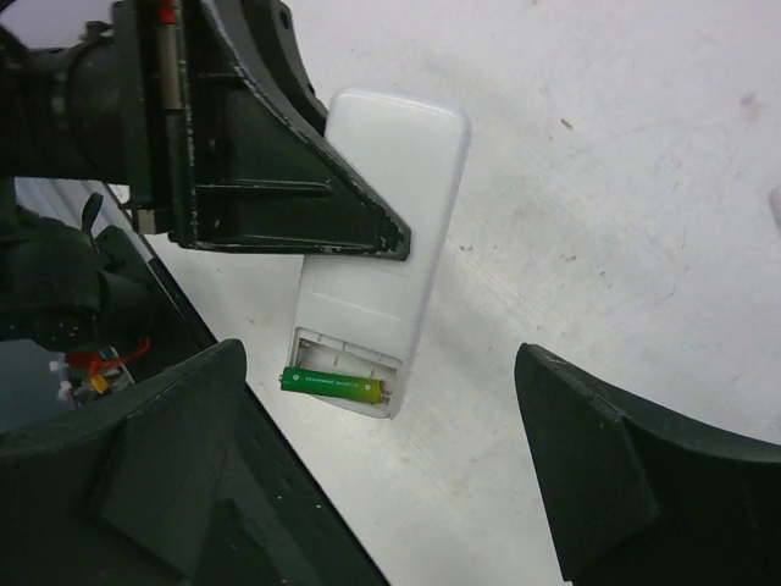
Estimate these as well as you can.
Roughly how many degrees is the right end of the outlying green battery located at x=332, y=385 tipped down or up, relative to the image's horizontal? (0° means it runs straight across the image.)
9 deg down
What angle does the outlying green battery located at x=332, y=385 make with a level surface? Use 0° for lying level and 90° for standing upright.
14 deg
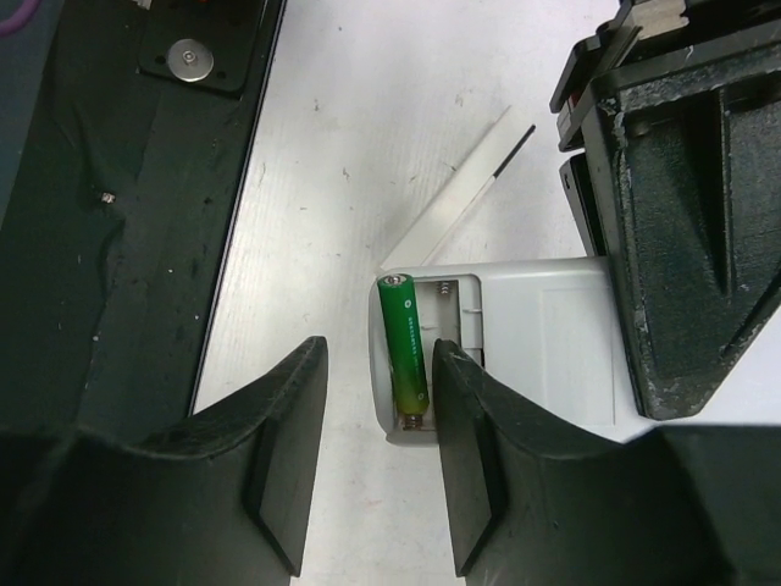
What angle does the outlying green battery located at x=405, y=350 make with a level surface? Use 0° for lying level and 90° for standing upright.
17 deg
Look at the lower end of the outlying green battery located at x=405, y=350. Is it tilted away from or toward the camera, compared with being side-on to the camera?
away from the camera
